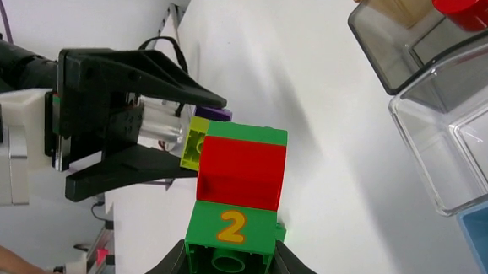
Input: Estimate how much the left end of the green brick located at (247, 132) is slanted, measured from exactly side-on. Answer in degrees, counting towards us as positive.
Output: 0
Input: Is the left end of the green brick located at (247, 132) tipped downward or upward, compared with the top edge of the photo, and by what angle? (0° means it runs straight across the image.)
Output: 7 degrees up.
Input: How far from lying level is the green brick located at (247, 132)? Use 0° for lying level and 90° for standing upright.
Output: 56 degrees.
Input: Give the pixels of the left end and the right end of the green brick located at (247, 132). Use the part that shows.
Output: (207, 127) and (287, 138)
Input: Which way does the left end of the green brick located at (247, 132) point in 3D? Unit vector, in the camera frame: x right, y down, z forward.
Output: x=-0.99, y=-0.13, z=0.01
